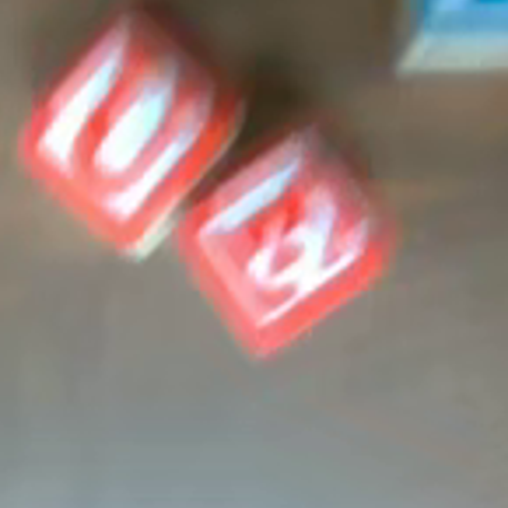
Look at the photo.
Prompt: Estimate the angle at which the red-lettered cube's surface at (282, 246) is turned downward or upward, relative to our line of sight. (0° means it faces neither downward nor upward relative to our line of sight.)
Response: Up by 5°.

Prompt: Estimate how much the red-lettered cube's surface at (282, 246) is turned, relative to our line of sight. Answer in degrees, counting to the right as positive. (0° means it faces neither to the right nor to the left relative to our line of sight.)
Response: 3

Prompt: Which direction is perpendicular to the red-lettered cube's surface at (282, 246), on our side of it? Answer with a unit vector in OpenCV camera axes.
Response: [0.03, -0.07, -1.00]

